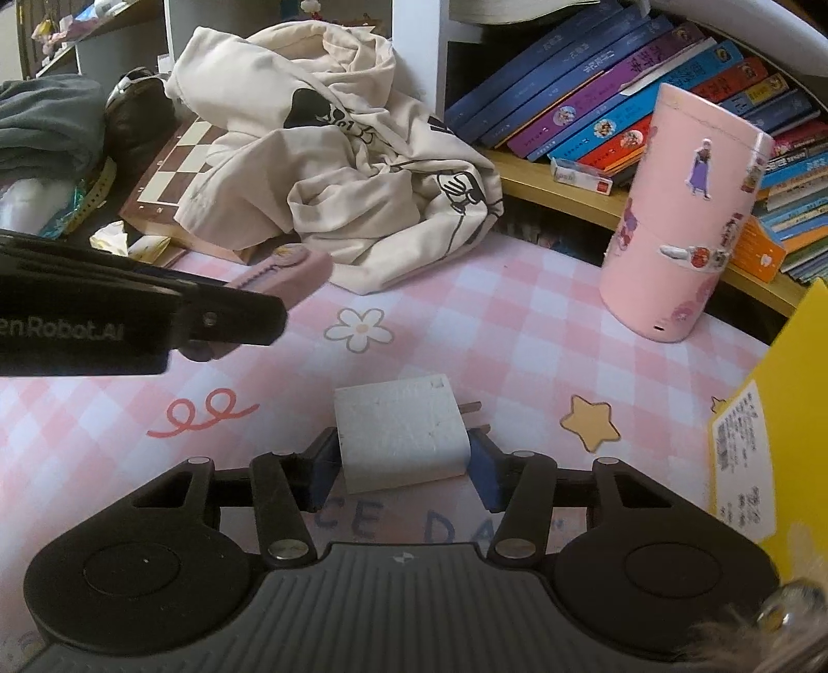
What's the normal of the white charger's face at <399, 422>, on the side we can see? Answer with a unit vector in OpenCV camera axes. x=0.02, y=-0.73, z=-0.69
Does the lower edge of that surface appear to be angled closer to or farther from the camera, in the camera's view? Closer
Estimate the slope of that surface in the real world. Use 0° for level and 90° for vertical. 3°
